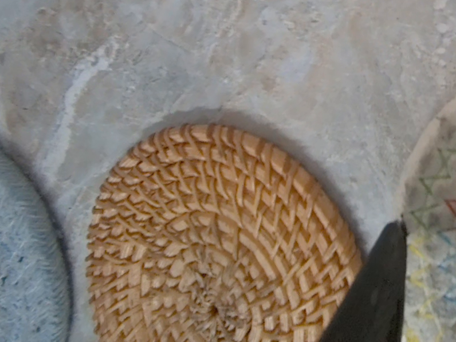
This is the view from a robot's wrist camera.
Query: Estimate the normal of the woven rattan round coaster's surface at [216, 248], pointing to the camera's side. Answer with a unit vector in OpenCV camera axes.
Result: [-0.68, 0.31, -0.67]
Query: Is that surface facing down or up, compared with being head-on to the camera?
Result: down
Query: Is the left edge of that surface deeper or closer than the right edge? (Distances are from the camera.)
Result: deeper
